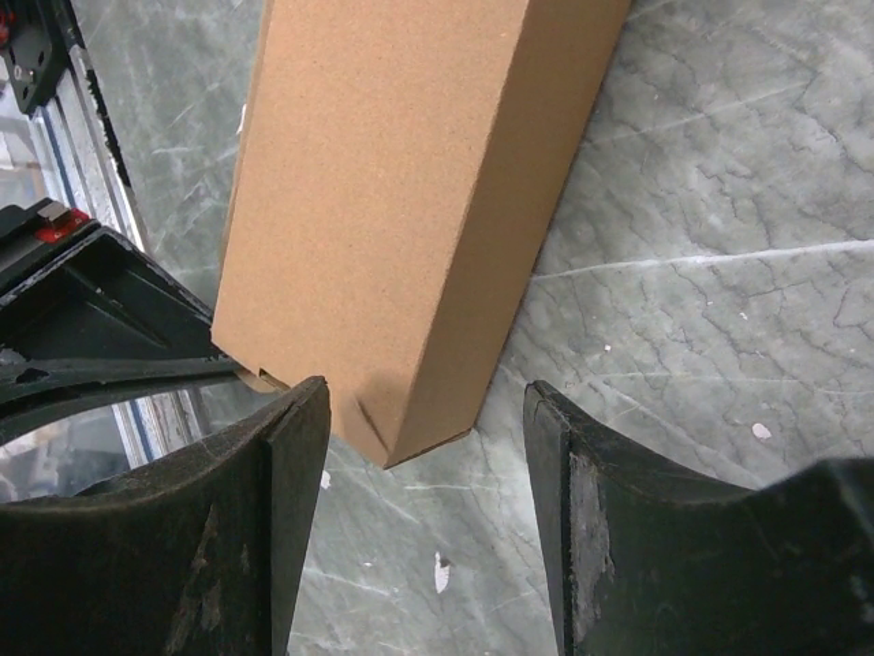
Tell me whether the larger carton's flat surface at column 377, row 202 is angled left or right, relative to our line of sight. left
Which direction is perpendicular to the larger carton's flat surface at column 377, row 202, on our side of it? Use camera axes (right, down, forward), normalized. (-0.56, 0.09, -0.82)
